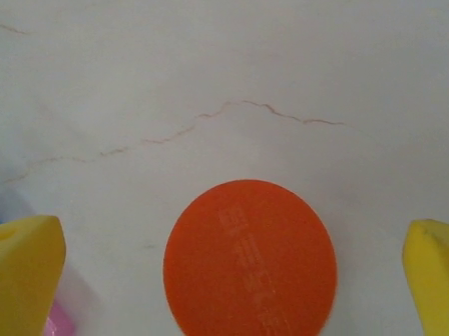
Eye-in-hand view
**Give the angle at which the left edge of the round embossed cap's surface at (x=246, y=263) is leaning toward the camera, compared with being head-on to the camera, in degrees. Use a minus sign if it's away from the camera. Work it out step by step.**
Normal (right, down, forward): (-0.18, -0.22, -0.96)
Result: -7

